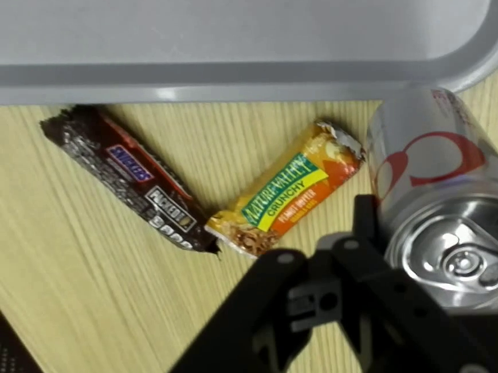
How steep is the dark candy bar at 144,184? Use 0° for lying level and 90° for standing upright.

2 degrees.

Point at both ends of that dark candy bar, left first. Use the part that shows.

61,107 and 217,250

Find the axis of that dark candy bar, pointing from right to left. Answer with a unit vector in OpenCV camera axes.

x=-0.65, y=-0.71, z=-0.26

